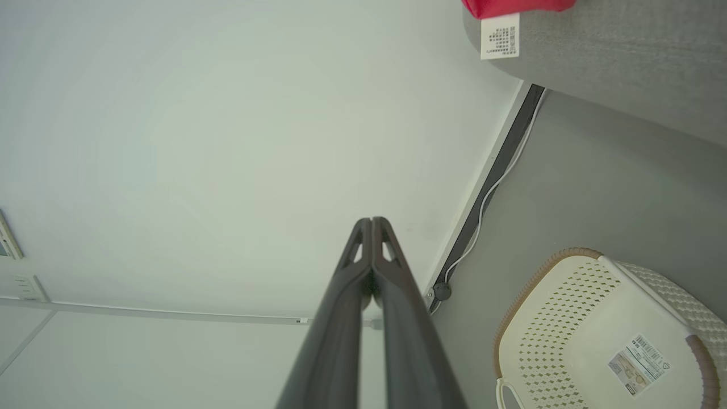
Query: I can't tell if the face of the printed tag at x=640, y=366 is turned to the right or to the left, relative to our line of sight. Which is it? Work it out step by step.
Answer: Normal (right, down, forward): (-0.96, -0.08, -0.26)
Result: to the left
